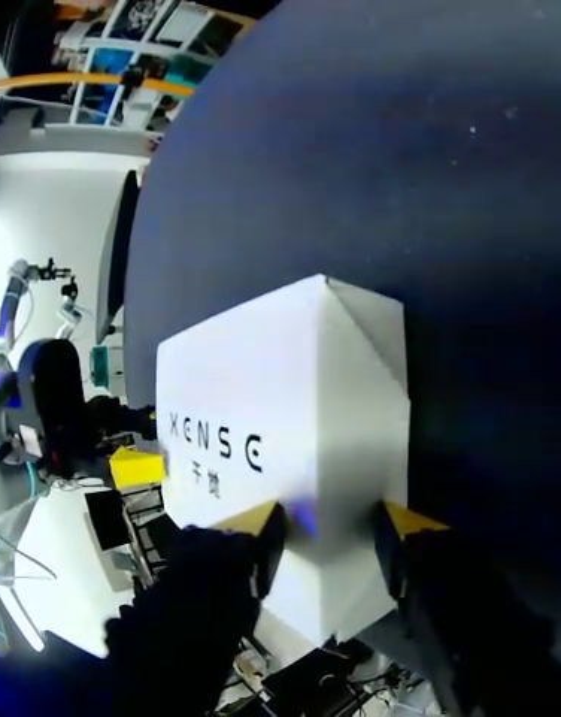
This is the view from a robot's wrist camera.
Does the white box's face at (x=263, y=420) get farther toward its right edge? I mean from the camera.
No
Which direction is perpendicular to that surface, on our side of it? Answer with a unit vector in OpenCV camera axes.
x=-0.80, y=-0.03, z=-0.59
